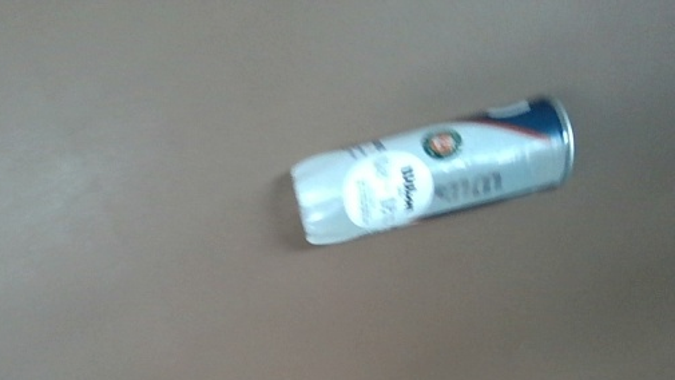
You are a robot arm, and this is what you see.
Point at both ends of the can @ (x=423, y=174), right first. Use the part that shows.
(x=572, y=137) and (x=298, y=206)
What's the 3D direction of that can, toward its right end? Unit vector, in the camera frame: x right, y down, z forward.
(0.97, -0.23, 0.08)
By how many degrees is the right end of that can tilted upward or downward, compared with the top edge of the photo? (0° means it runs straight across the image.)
14° upward.
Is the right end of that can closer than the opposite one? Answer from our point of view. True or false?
False.
